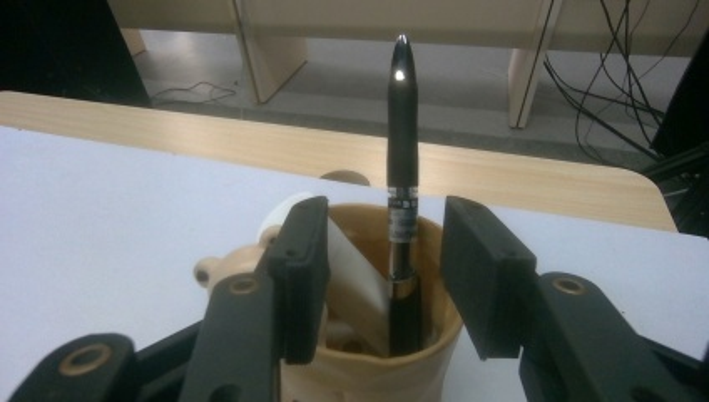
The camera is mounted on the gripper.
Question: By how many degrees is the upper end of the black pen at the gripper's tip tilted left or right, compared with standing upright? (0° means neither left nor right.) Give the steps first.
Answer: Ends: upper <404, 35>; lower <402, 356>
Axis, lower to upper (right, down, forward): [-0.02, -0.99, -0.17]
Up: [-0.05, -0.73, -0.68]
Result: left by 3°

